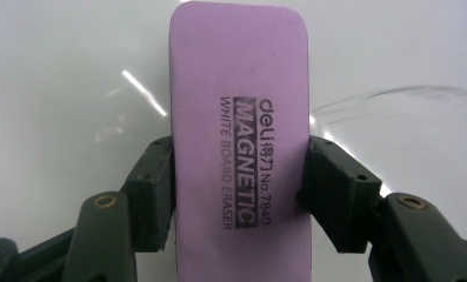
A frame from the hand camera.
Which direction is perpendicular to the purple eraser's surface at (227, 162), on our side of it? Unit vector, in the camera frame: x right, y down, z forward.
x=0.19, y=0.06, z=-0.98
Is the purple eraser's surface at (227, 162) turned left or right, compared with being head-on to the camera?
Right
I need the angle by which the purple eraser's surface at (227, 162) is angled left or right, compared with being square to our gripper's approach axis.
7° right
